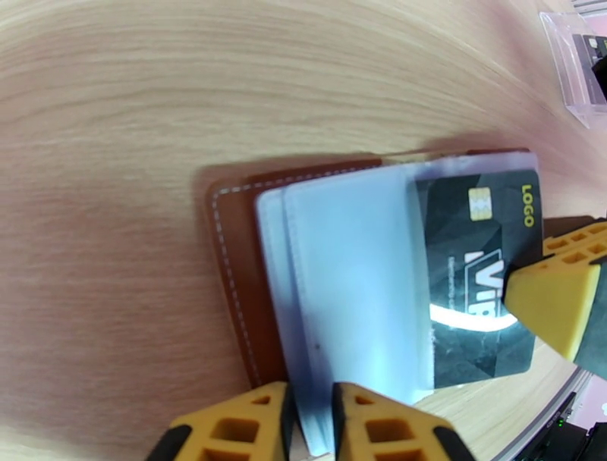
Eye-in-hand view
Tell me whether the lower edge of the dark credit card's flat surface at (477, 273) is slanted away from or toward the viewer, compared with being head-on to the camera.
Away.
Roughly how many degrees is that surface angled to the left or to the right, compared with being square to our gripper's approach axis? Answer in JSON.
{"direction": "left", "degrees": 7}
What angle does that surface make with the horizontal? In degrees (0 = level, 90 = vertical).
30°.
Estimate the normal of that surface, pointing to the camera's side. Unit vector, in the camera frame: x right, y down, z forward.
[-0.11, 0.11, -0.99]
